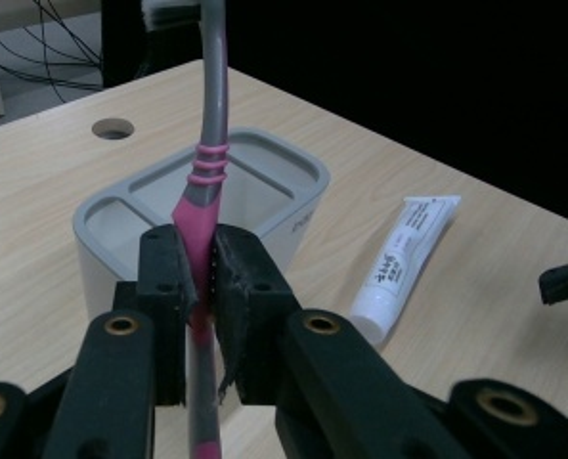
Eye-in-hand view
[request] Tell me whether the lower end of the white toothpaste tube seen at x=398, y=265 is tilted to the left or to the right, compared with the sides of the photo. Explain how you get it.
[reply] Ends: lower x=361, y=338; upper x=437, y=188
Result: to the left
